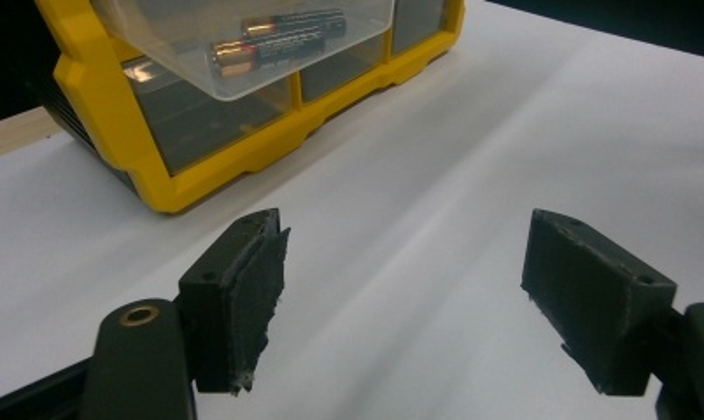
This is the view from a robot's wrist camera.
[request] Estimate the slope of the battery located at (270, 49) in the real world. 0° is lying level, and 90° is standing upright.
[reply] 7 degrees.
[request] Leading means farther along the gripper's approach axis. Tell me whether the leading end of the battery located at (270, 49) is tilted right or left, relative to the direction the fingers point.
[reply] Right.
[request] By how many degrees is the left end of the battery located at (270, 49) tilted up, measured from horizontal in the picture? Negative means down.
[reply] -13
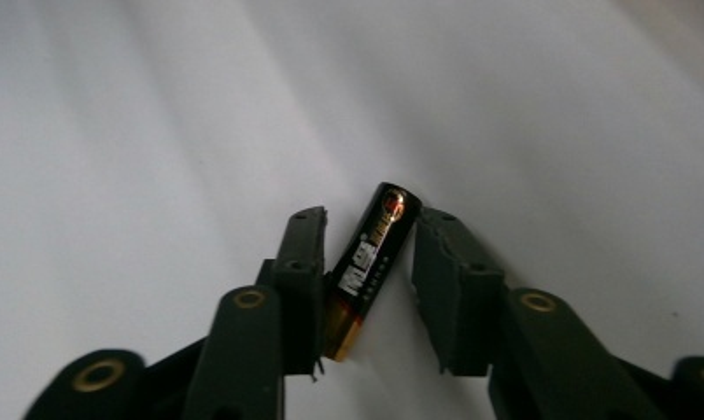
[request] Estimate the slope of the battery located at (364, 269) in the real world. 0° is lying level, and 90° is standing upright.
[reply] 2 degrees.
